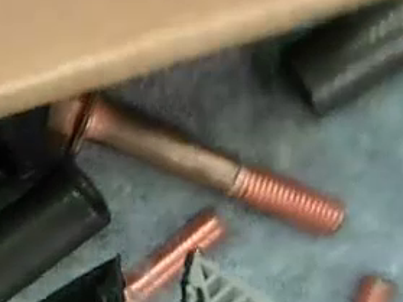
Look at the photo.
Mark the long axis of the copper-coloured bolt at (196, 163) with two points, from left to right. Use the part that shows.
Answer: (54, 103) and (341, 225)
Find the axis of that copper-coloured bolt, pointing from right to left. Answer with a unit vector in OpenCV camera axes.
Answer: (-0.89, -0.39, -0.23)
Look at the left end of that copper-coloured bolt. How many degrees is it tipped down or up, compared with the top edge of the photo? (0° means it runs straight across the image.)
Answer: 23° up
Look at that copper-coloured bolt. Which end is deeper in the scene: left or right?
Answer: Right
